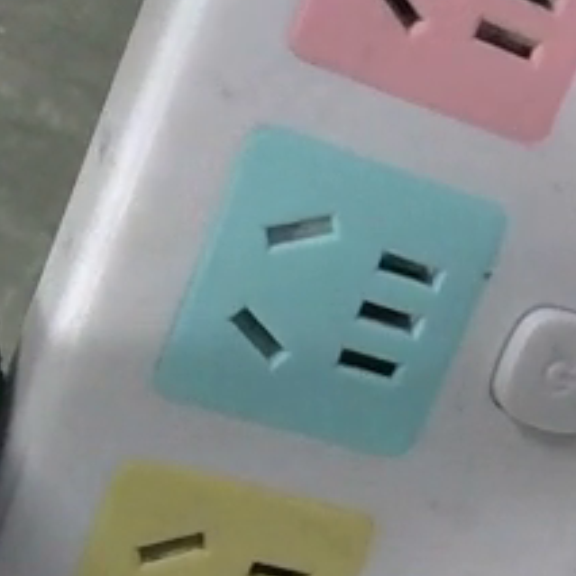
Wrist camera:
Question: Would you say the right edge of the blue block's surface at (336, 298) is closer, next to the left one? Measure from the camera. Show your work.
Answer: Normal (right, down, forward): x=0.14, y=0.30, z=-0.94
Result: No.

